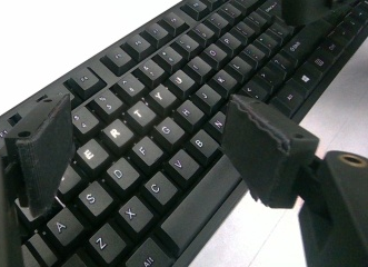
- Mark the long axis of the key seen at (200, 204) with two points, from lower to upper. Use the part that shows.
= (166, 247) and (233, 162)
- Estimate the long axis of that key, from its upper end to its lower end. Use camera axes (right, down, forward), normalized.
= x=-0.59, y=0.62, z=-0.52
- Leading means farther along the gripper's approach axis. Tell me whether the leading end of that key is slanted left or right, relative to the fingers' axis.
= right
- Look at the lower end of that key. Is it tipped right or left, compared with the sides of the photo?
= left
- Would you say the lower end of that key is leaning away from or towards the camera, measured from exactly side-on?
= towards
